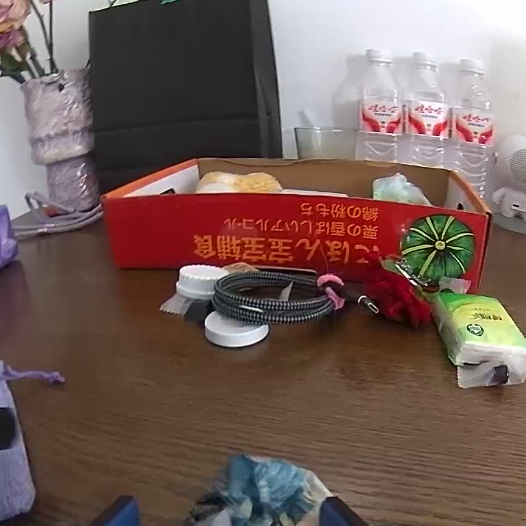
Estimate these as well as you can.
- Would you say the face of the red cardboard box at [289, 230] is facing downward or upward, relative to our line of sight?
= down
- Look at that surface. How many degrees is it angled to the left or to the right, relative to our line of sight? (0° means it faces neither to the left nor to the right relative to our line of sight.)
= left by 12 degrees
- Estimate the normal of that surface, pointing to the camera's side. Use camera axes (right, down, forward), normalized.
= (-0.25, 0.39, -0.89)
